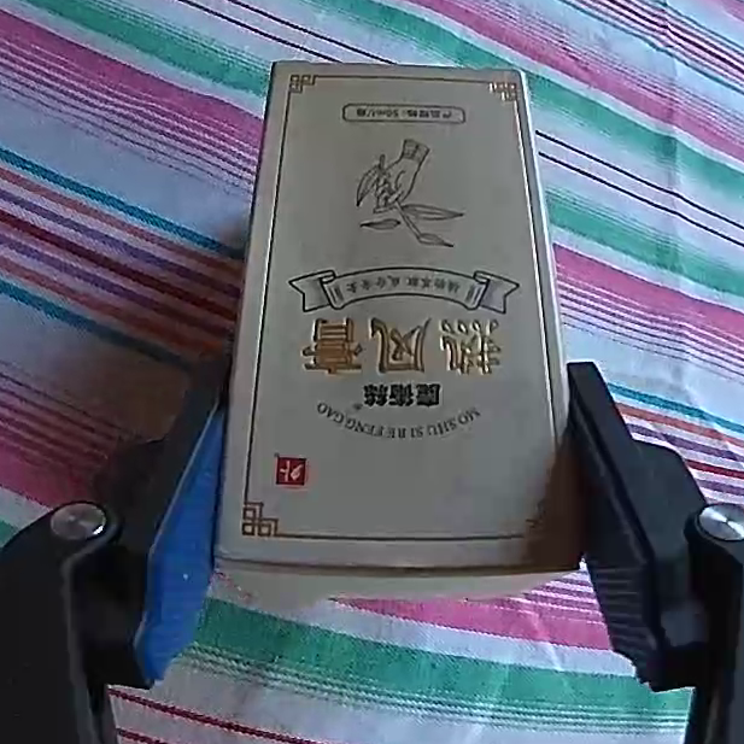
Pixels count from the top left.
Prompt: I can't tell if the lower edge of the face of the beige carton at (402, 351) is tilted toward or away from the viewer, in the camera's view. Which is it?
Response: Toward.

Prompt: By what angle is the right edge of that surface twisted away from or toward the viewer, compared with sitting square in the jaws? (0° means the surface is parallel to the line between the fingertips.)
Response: Away by 3 degrees.

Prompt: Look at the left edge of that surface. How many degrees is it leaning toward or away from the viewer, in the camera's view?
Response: Toward by 4 degrees.

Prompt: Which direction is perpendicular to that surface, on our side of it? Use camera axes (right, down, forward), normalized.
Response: [0.02, -0.34, -0.94]

